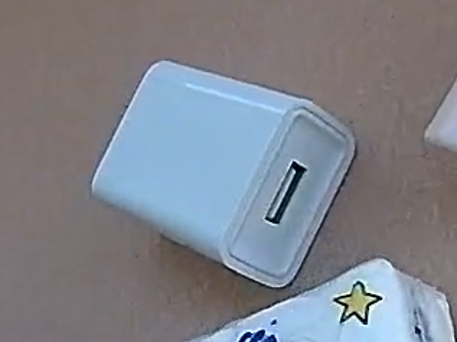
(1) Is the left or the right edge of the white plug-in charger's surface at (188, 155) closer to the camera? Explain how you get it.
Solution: Normal (right, down, forward): [-0.63, -0.36, -0.69]
Result: right
